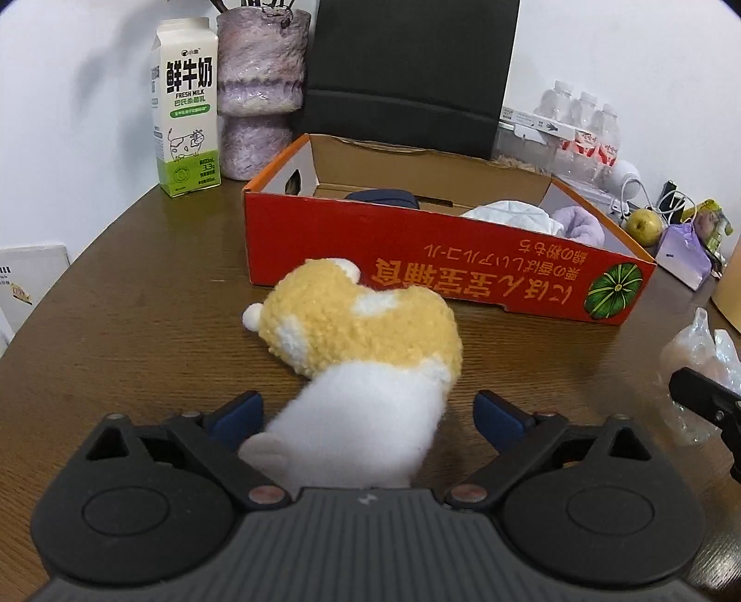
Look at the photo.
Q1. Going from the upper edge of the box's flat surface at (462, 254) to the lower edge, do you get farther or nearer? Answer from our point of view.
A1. farther

